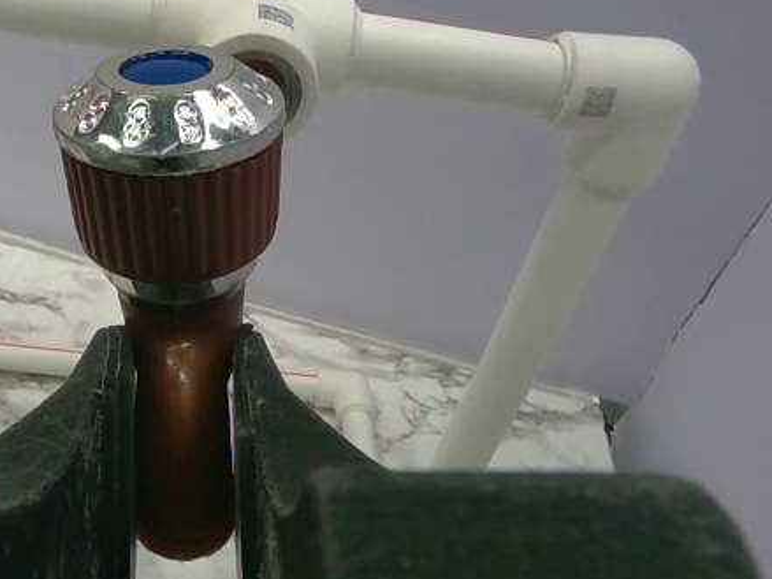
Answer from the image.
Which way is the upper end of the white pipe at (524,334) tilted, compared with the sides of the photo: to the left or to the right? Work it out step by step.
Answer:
Ends: upper (597,186); lower (452,477)
Result: To the right.
